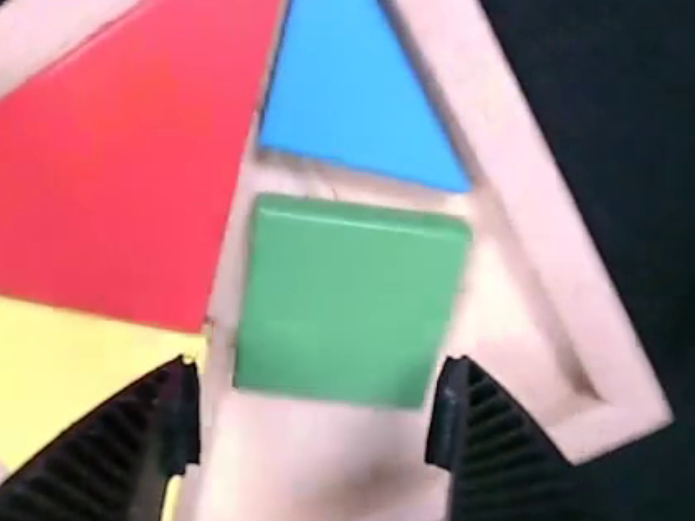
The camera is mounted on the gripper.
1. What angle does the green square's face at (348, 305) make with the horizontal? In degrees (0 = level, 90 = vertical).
2°
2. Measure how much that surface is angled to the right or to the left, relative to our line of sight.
To the right by 7°
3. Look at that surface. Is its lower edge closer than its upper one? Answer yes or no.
No
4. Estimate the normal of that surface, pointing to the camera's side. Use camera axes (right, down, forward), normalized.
[0.11, 0.40, -0.91]
